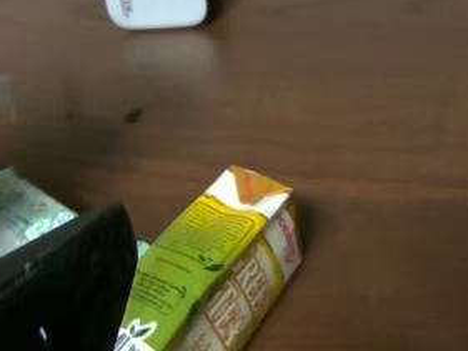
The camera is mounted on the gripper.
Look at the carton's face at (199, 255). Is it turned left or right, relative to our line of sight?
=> Left
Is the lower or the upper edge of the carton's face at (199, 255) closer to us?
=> Lower
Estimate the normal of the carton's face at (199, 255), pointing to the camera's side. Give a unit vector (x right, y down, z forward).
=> x=-0.10, y=-0.74, z=-0.67
